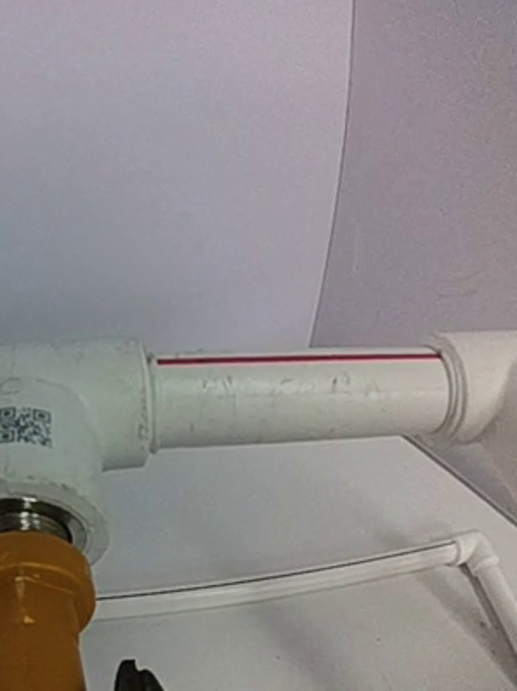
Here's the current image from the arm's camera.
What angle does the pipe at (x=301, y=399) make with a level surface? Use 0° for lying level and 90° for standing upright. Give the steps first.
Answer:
Ends: right (x=449, y=391); left (x=153, y=406)
Axis, left to right (right, down, forward): [0.95, -0.03, 0.32]
Up: [0.13, -0.84, -0.52]
Result: 1 degree
